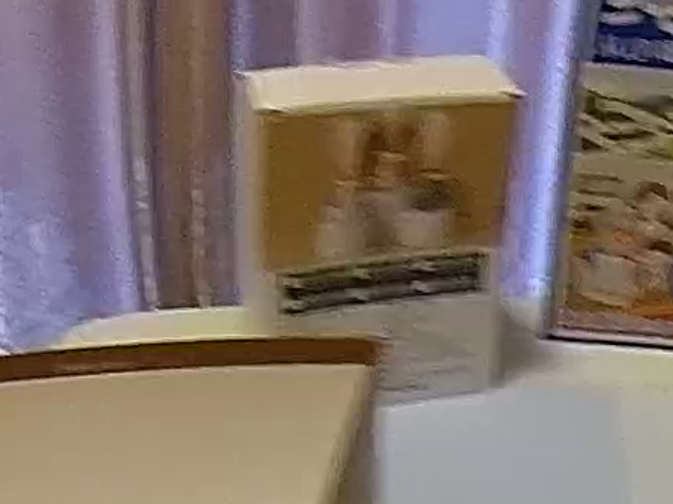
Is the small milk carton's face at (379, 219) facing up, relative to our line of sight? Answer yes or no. No
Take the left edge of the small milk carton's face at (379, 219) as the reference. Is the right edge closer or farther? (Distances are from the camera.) Farther
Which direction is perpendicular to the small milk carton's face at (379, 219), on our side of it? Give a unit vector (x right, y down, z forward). [0.16, 0.33, -0.93]
